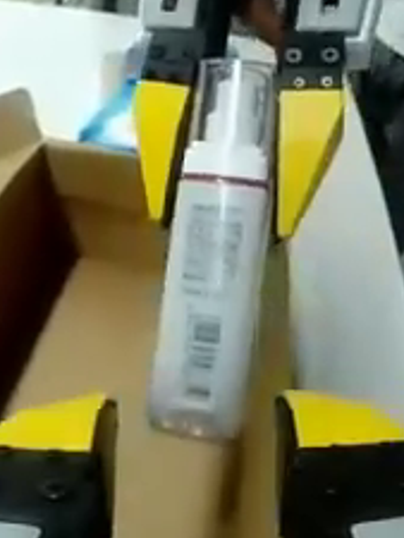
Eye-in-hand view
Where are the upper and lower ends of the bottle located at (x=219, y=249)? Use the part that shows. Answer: (x=238, y=58) and (x=196, y=437)
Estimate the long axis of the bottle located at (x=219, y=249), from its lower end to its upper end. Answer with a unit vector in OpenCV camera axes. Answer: x=0.11, y=-0.99, z=0.03
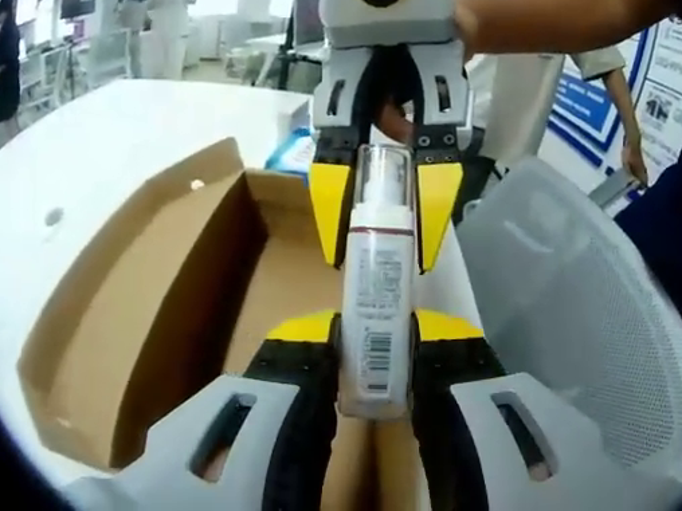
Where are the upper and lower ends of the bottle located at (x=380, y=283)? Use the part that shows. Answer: (x=386, y=145) and (x=373, y=419)
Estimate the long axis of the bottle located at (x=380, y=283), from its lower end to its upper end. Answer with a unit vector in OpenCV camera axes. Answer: x=0.08, y=-0.98, z=0.16
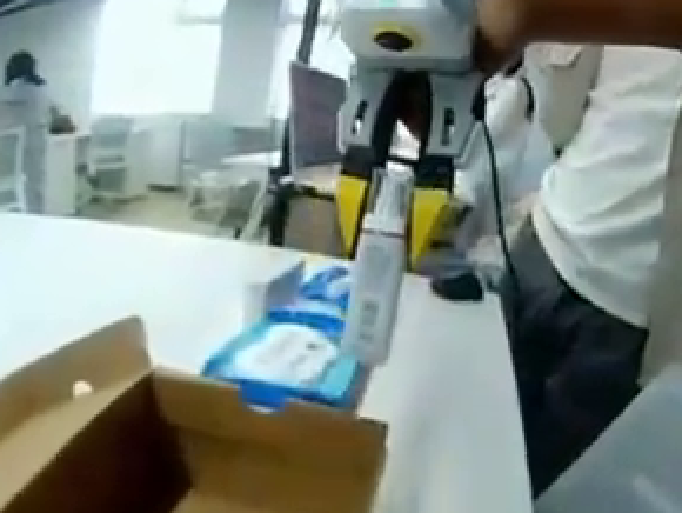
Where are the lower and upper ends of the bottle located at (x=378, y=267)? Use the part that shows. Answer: (x=363, y=365) and (x=393, y=169)
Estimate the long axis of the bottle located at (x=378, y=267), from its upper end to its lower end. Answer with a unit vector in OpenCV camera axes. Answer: x=-0.15, y=0.99, z=-0.04
